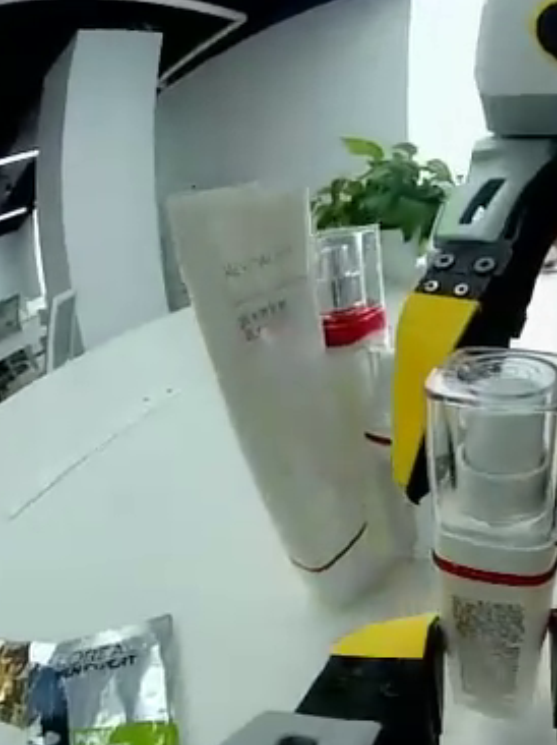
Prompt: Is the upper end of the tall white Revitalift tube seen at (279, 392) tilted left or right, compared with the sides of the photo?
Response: Left

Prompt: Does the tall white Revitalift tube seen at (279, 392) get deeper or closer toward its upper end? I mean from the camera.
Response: Closer

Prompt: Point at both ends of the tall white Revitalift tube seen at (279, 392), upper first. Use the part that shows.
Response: (240, 177) and (352, 598)

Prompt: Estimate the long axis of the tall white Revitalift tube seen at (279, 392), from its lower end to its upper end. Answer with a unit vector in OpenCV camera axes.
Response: [-0.25, -0.93, -0.28]

